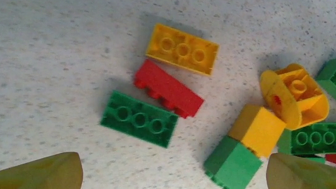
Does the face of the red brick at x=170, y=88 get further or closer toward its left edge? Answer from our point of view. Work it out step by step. Normal (right, down, forward): x=0.17, y=0.02, z=-0.99
Result: closer
